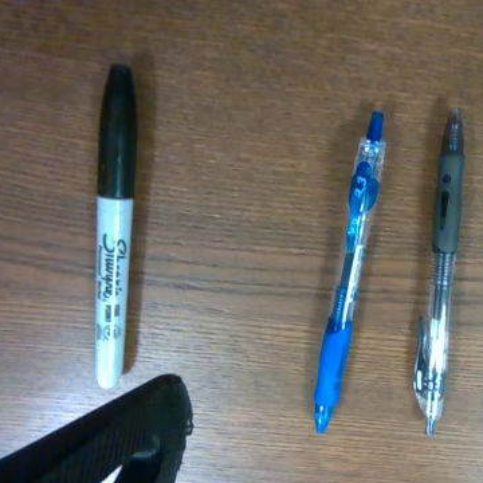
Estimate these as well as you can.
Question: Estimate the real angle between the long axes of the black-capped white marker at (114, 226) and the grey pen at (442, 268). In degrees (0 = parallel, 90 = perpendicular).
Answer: 6 degrees

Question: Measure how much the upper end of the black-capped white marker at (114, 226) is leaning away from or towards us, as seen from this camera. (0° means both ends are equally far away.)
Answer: 15 degrees towards us

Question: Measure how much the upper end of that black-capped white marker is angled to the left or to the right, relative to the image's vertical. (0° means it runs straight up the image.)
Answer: 2 degrees to the right

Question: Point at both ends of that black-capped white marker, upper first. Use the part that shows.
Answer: (121, 64) and (108, 387)

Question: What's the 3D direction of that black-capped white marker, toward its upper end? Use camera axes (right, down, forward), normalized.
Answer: (0.10, -0.96, -0.25)

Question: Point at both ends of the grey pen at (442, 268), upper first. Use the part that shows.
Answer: (458, 109) and (425, 433)

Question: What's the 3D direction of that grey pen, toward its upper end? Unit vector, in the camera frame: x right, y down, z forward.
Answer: (-0.01, -0.97, -0.25)

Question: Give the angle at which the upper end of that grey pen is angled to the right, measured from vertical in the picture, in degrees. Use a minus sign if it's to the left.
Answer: 6

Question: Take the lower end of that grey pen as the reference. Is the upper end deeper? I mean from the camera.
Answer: No

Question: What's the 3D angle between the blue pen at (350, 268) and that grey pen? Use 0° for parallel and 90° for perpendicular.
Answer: 7 degrees

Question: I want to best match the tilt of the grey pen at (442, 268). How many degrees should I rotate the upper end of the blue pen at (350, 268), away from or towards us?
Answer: 0 degrees

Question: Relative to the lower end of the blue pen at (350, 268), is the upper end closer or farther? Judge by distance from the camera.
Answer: Closer

